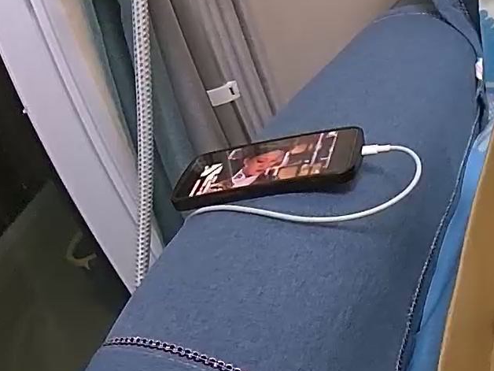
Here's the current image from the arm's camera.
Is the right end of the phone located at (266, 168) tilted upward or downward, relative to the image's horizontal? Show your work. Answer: Ends: right (365, 152); left (170, 189)
Result: up
